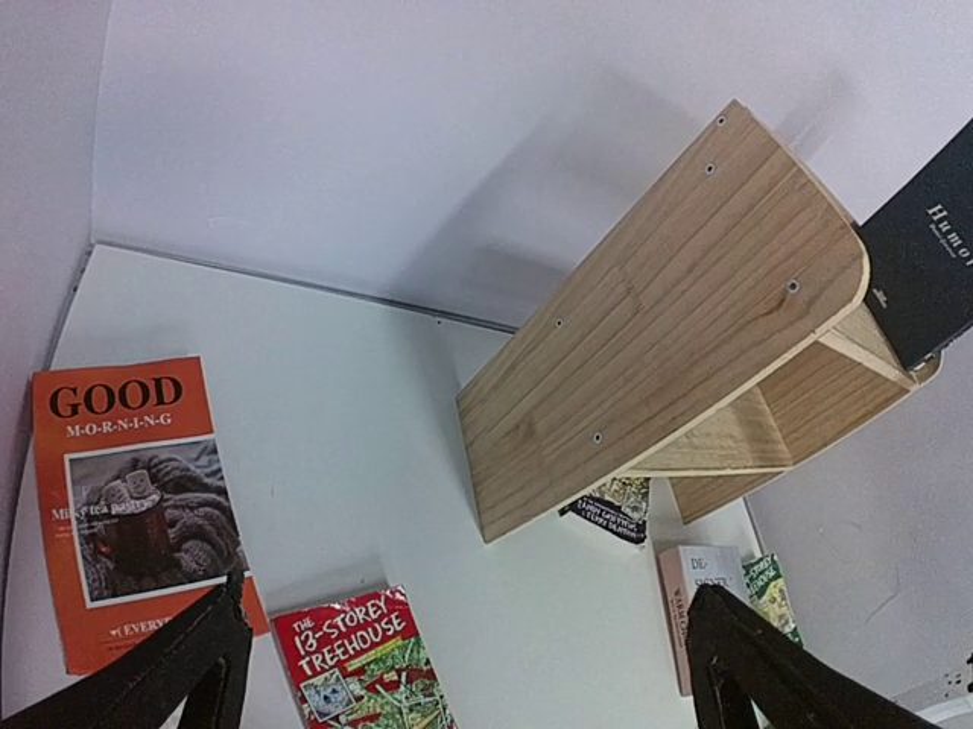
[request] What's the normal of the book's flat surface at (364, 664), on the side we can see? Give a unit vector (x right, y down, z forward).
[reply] x=0.48, y=-0.53, z=-0.69
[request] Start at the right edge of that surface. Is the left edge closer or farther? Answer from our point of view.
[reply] Closer.
